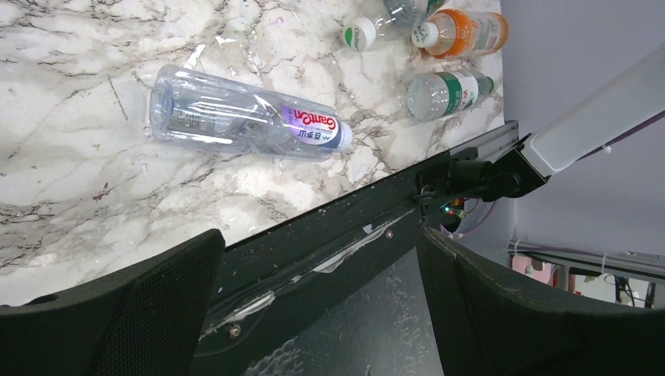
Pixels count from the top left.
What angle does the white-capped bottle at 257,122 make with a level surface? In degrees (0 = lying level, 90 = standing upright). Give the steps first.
Ends: left 150,103; right 351,138
Axis, right to left (right, down, forward): (-0.79, -0.04, -0.62)
Up: (0.69, 0.07, -0.72)
Result: 5 degrees
